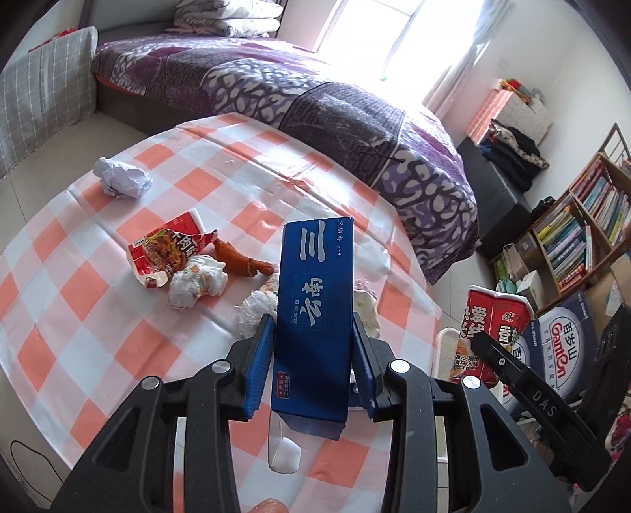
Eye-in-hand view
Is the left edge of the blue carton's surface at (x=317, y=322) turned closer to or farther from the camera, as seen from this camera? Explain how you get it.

Normal (right, down, forward): [-0.19, -0.31, -0.93]
Result: Farther from the camera.

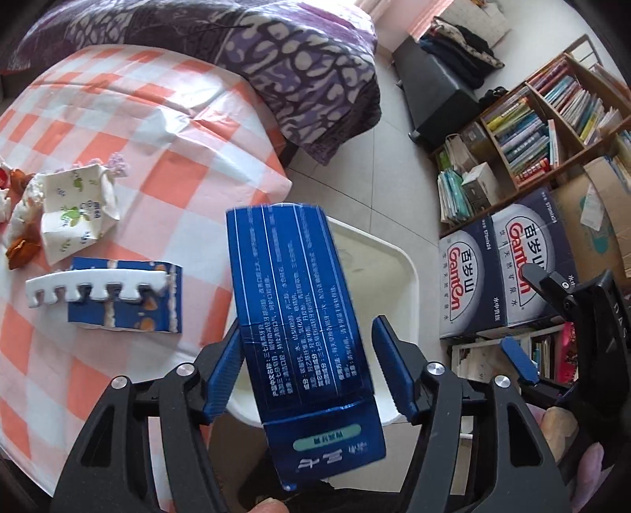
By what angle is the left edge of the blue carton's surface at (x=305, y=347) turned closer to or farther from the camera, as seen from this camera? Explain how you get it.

Normal (right, down, forward): [0.14, -0.41, -0.90]
Result: Closer to the camera by 6 degrees.

